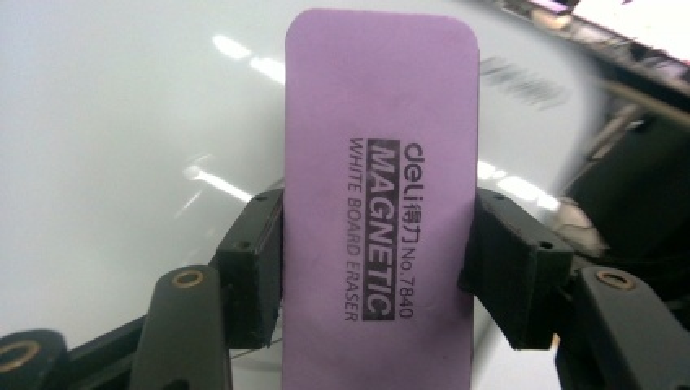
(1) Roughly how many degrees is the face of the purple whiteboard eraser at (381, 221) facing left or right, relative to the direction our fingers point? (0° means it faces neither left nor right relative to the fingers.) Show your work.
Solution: Normal (right, down, forward): x=0.07, y=0.07, z=-0.99
Fingers: x=-0.01, y=-0.31, z=0.95
Result: right by 4°
